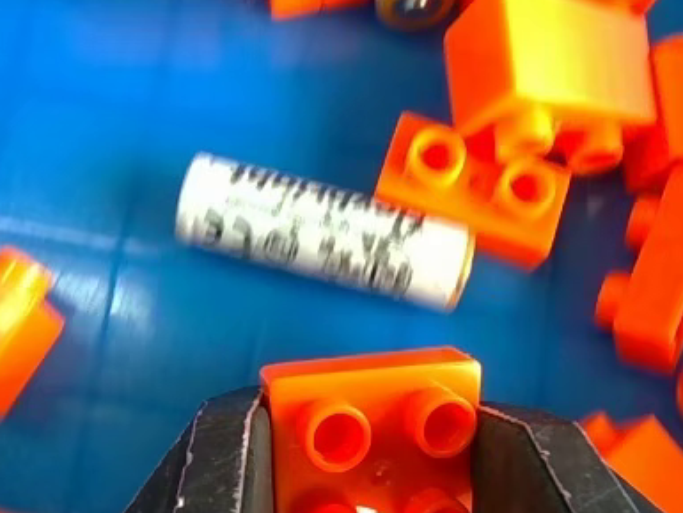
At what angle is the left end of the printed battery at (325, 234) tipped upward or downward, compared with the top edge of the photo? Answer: 17° up.
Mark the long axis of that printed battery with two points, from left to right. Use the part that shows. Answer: (179, 190) and (468, 277)
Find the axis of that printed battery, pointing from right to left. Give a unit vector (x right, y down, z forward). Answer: x=-0.96, y=-0.29, z=-0.02
